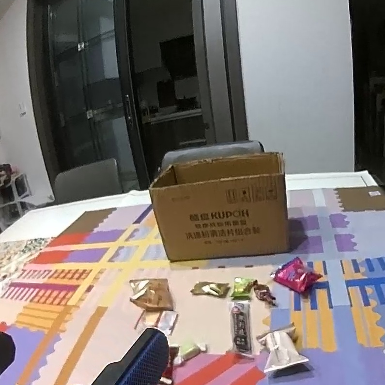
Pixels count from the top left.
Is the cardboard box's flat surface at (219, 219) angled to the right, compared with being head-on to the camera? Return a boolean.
false
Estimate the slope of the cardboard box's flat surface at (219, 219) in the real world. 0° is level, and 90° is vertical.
87°
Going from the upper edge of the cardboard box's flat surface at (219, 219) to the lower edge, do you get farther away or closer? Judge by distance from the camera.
farther away
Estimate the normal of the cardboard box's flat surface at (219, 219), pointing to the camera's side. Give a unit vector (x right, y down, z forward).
(-0.24, 0.39, -0.89)
